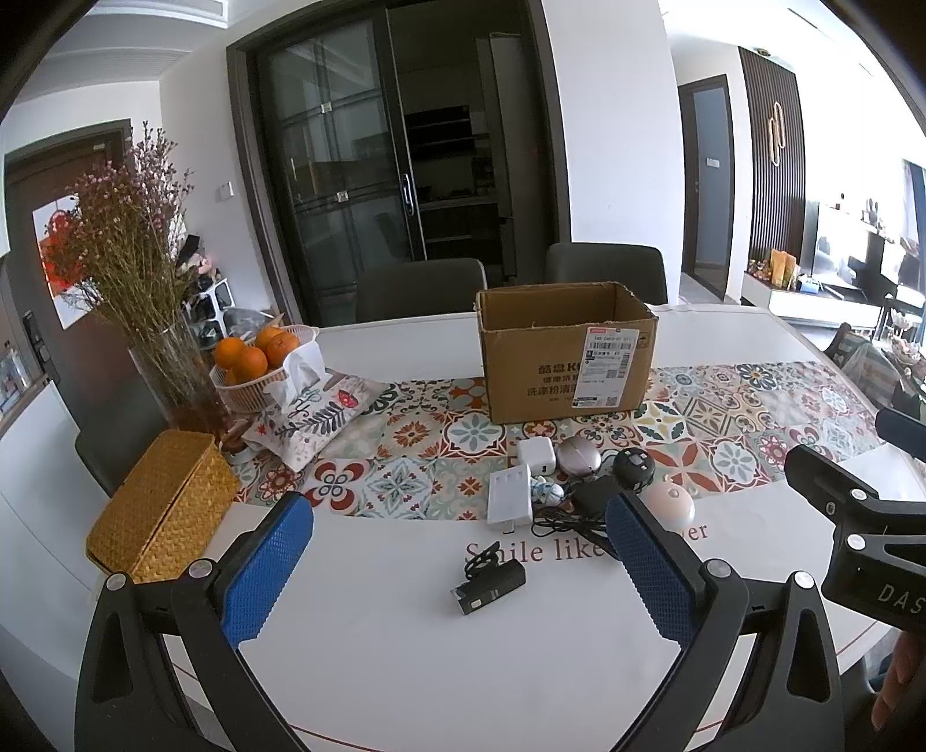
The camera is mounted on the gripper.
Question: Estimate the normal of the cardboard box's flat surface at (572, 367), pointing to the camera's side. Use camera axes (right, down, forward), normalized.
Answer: x=0.02, y=0.56, z=-0.83

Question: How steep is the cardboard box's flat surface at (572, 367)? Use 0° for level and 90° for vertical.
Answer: 89°.

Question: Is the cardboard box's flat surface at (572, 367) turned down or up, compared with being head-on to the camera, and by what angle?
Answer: Down by 34°.

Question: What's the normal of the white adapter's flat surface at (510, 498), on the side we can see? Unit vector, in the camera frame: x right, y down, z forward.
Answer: x=-0.46, y=-0.77, z=-0.45

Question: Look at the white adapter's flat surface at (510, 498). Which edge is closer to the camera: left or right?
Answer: Right.

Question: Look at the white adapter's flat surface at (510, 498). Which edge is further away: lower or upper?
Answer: Upper.

